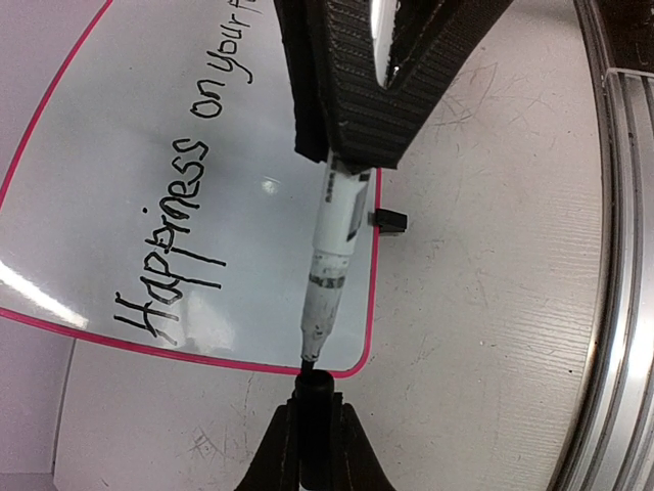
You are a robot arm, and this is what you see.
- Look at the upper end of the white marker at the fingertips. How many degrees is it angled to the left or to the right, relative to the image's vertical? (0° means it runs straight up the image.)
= right by 12 deg
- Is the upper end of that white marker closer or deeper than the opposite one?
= closer
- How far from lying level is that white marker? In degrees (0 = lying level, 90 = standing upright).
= 28 deg
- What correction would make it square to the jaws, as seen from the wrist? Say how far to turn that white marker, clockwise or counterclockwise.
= turn it CCW by 11 deg
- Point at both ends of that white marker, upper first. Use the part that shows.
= (351,155) and (309,364)
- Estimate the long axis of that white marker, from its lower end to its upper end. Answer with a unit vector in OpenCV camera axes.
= (0.19, -0.94, -0.29)
